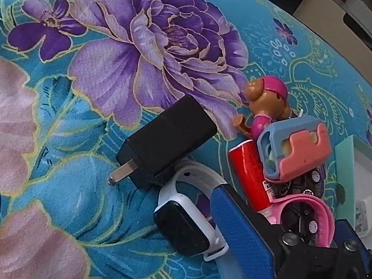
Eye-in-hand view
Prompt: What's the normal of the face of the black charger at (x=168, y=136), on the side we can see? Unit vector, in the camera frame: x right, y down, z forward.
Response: x=0.35, y=-0.32, z=-0.88

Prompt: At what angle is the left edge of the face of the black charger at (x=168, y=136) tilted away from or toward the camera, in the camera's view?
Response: Toward the camera by 18 degrees

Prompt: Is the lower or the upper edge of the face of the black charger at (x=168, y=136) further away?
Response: The upper edge

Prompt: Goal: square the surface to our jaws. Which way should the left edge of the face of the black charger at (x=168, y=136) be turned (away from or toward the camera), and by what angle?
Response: Turn it away from the camera by 2 degrees

